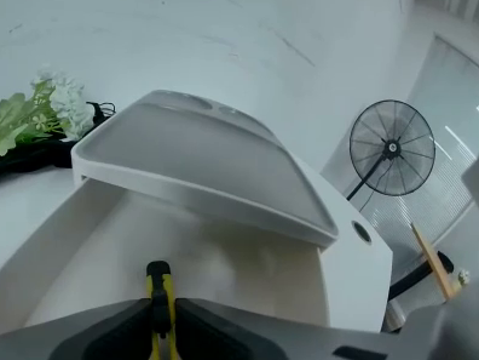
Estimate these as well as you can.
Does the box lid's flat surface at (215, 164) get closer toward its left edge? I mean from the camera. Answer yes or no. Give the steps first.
Normal (right, down, forward): [0.46, -0.76, -0.46]
Result: Yes

